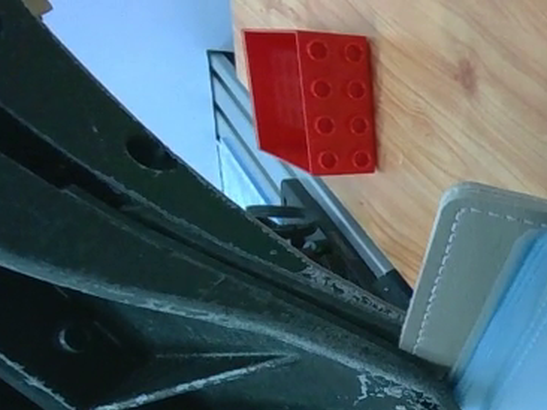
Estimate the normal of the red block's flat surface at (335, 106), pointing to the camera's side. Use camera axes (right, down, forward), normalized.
x=0.20, y=0.18, z=-0.96
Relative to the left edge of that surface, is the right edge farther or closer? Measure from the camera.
farther
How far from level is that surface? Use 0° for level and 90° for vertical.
87°
